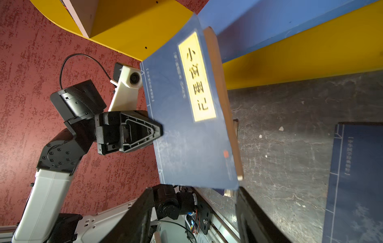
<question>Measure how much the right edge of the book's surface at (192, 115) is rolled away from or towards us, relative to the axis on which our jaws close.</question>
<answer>37 deg towards us.</answer>
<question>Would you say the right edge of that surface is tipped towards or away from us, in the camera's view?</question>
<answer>Towards us.</answer>
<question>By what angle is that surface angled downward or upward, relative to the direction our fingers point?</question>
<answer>19 deg upward.</answer>
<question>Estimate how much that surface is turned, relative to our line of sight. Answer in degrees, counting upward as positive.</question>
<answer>-7</answer>
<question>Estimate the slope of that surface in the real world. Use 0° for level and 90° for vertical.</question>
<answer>32 deg.</answer>
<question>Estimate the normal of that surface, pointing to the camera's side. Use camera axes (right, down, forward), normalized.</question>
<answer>x=-0.60, y=0.13, z=-0.79</answer>
